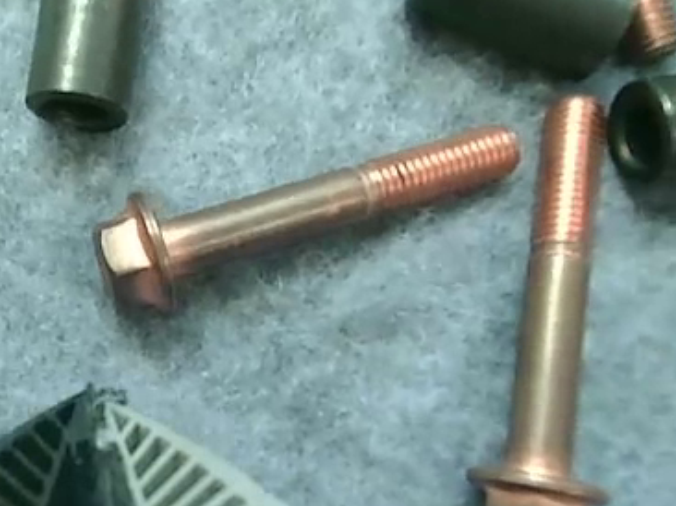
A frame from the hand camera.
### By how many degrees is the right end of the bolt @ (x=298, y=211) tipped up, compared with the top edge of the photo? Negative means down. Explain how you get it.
Ends: right (x=519, y=146); left (x=100, y=270)
Result: 17

